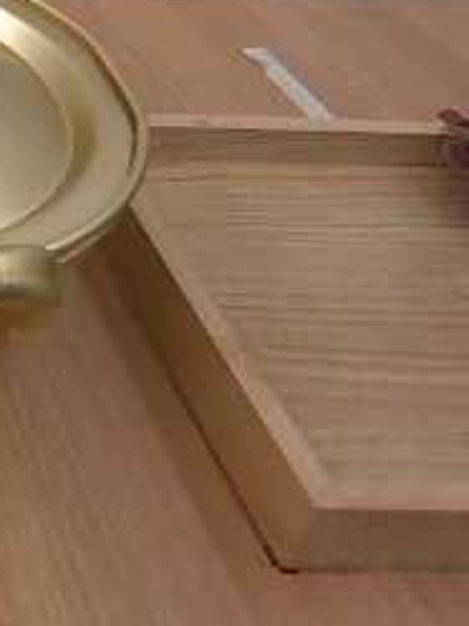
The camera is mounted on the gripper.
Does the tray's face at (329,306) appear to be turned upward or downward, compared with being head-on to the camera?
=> upward
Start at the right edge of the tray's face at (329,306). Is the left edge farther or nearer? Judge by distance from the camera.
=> nearer
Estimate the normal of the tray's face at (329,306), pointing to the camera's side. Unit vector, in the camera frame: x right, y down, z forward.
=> [0.34, -0.71, -0.62]
